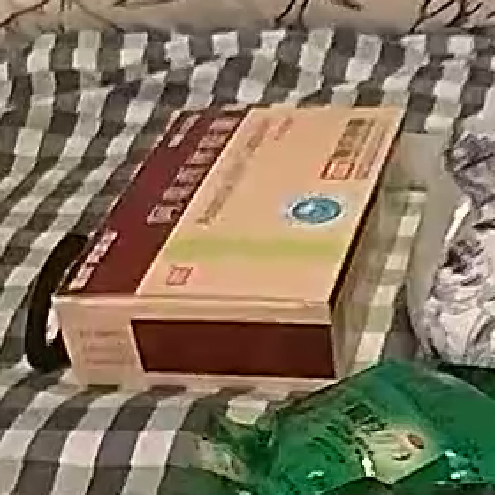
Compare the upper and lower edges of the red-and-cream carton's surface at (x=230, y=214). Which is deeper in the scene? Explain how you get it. Normal (right, down, forward): (-0.14, -0.82, -0.56)
Result: Upper.
